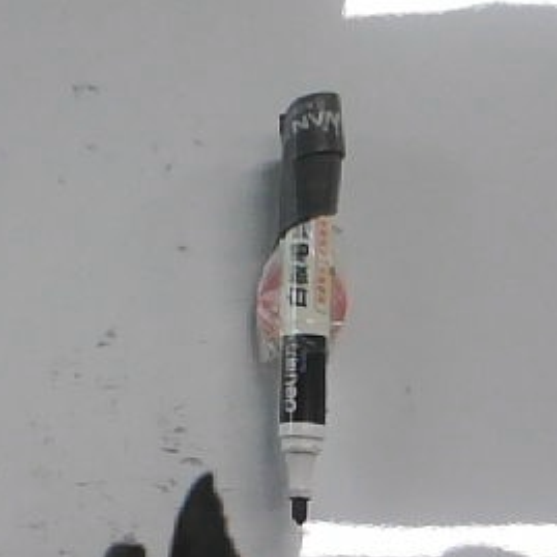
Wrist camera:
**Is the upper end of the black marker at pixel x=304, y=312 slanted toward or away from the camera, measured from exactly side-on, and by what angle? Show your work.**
Ends: upper x=313, y=94; lower x=296, y=522
Axis, lower to upper (right, down, forward): [0.04, -0.96, 0.28]
Result: 15 degrees away from the camera

